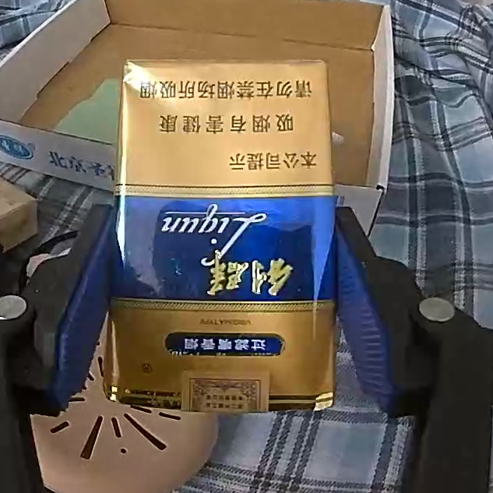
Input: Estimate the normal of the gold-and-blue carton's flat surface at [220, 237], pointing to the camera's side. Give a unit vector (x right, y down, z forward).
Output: (0.01, 0.02, -1.00)
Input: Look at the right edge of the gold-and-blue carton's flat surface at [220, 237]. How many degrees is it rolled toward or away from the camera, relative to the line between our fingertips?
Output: 3° toward.
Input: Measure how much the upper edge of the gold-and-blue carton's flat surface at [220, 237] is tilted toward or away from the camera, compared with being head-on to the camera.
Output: 0°.
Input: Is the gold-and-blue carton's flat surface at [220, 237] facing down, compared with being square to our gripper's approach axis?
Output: No.
